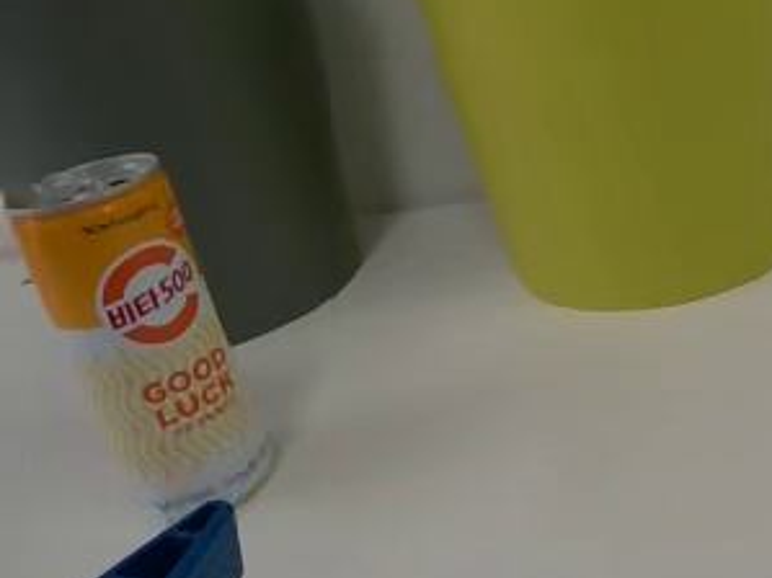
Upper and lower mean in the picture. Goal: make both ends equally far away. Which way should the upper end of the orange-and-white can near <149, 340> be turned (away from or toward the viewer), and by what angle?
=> Turn it away from the viewer by 21°
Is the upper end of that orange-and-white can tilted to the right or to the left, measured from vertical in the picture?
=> Left
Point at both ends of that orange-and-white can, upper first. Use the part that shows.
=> <74, 167> and <222, 509>
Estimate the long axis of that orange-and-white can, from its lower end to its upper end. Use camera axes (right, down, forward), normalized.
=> [-0.28, -0.88, -0.38]
